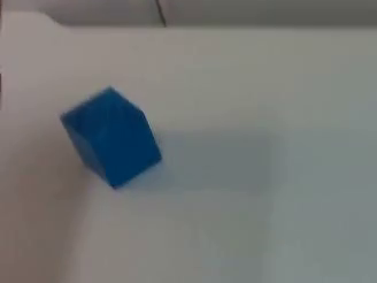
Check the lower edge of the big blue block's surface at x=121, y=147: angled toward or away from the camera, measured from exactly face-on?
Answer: away
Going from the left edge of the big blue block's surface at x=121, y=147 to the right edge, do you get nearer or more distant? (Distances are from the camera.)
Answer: more distant
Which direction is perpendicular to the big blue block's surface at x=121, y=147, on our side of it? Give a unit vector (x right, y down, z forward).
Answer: [0.56, 0.34, -0.76]
